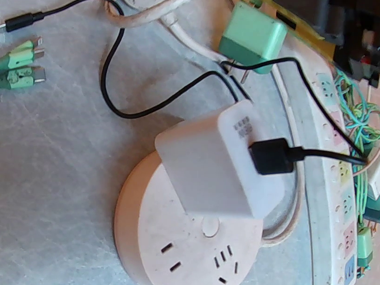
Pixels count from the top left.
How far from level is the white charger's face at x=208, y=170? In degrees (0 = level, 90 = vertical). 88 degrees
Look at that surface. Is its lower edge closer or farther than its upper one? Farther
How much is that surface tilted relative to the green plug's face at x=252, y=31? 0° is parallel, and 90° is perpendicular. 36 degrees
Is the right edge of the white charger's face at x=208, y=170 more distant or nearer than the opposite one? Nearer
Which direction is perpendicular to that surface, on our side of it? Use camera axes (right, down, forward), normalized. [-0.65, 0.41, -0.65]
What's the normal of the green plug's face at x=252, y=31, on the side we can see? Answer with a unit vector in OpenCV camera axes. [-0.22, 0.11, -0.97]
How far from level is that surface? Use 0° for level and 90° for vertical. 54 degrees
